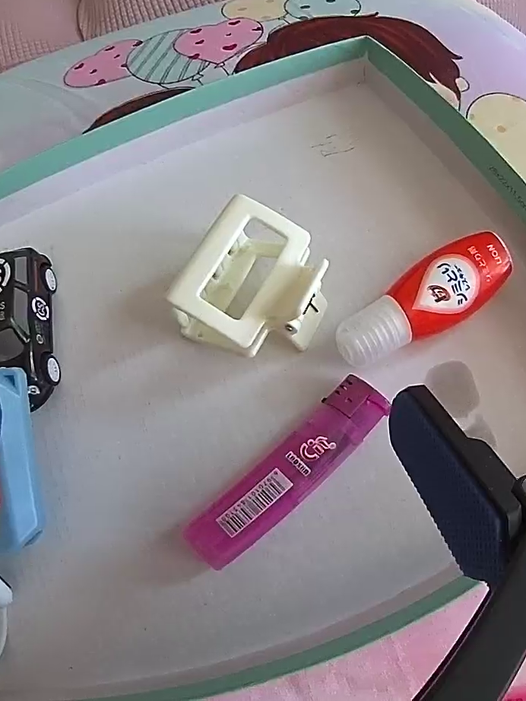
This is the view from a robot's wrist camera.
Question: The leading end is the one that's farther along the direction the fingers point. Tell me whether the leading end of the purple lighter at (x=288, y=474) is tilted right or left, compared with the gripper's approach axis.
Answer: Right.

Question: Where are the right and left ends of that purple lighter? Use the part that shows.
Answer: (x=371, y=385) and (x=198, y=555)

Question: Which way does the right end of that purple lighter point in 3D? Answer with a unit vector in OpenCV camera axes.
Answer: x=0.70, y=-0.69, z=0.19

